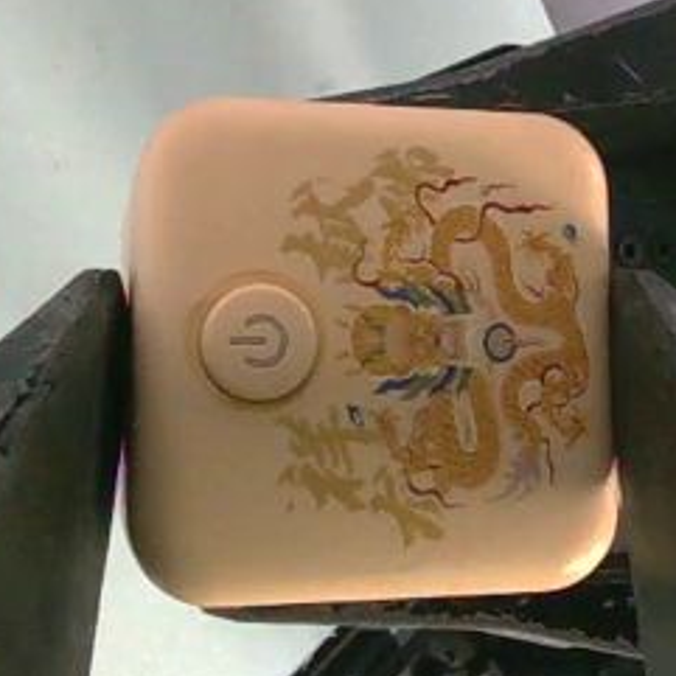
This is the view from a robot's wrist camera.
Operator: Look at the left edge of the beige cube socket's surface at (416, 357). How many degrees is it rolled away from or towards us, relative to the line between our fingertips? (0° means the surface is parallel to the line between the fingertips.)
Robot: Towards us by 13°.
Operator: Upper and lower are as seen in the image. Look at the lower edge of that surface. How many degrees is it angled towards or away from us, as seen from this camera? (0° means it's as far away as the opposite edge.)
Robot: Towards us by 1°.
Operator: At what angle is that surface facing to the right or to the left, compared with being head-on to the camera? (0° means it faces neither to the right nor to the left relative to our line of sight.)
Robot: To the right by 14°.
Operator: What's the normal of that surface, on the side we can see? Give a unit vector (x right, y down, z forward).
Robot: [0.18, -0.03, -0.98]
